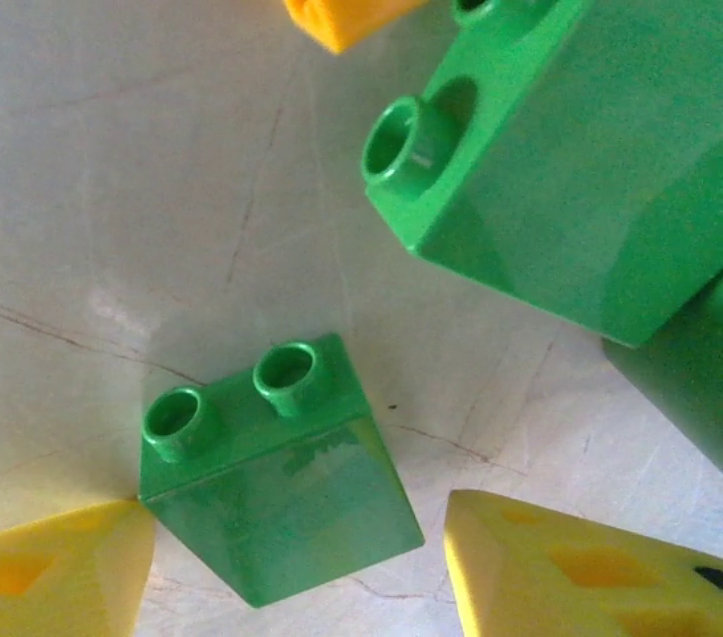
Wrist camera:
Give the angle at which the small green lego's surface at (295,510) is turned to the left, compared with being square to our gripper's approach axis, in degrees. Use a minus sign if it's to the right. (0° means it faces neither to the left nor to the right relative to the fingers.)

-10

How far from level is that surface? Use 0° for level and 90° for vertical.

1°

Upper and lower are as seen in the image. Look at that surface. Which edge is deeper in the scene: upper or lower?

lower

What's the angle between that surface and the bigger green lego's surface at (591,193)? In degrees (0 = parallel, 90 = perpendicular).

1°

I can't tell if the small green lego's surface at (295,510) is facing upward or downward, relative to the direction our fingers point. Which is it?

down

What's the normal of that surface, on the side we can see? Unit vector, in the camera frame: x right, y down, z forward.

(0.29, 0.59, -0.76)

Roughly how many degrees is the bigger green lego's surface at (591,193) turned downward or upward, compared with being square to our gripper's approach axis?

10° down

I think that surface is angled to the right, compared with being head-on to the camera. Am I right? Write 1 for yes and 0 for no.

1

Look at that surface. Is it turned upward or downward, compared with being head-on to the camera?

down

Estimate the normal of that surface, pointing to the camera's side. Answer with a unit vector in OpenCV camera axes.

(0.29, 0.57, -0.77)

